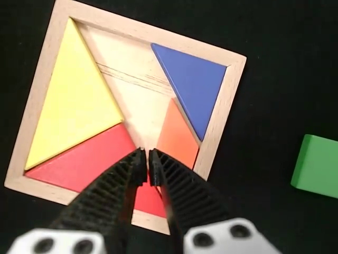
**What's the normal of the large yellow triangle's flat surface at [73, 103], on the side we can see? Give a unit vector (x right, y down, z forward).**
(0.00, 0.06, -1.00)

